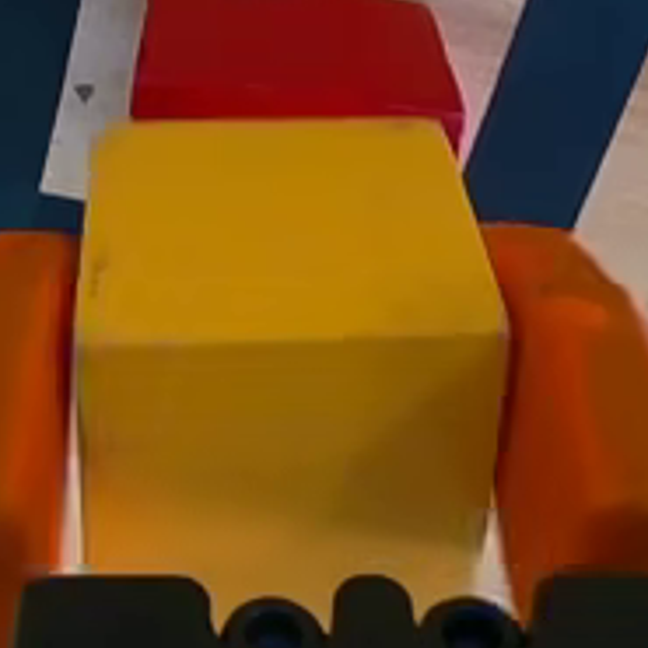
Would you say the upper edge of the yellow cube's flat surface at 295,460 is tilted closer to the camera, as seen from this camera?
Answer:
yes
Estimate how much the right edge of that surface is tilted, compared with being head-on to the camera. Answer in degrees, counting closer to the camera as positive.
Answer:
-5
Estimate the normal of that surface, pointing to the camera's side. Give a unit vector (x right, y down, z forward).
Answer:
x=0.08, y=0.59, z=-0.80
